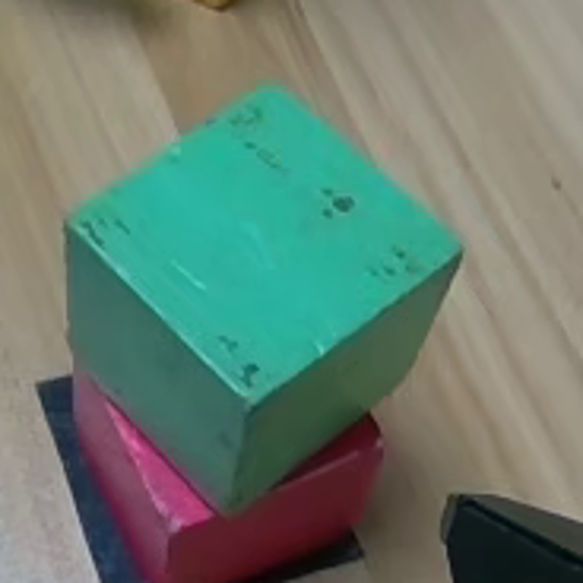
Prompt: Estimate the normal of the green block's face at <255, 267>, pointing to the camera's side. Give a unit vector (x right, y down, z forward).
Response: (0.12, -0.55, -0.82)

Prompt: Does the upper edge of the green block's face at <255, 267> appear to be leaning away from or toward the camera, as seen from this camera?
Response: Away.

